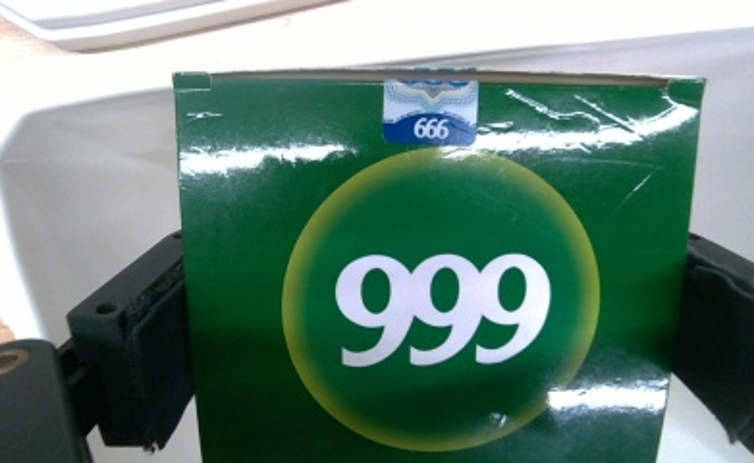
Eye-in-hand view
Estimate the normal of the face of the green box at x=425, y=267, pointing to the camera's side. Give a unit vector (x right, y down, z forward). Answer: (0.04, 0.14, -0.99)
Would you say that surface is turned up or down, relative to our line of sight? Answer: Down
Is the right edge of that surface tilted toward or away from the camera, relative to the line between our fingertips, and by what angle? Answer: 3 degrees away
